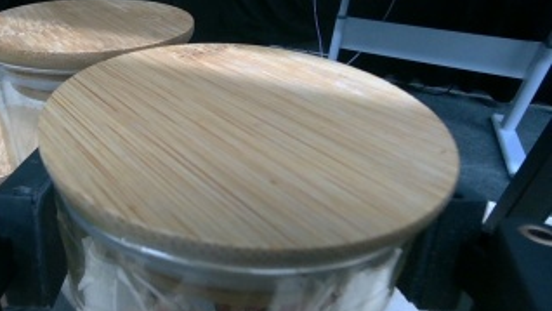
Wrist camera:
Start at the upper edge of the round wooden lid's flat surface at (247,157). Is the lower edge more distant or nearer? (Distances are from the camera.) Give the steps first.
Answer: Normal (right, down, forward): [0.17, -0.79, -0.59]
Result: nearer
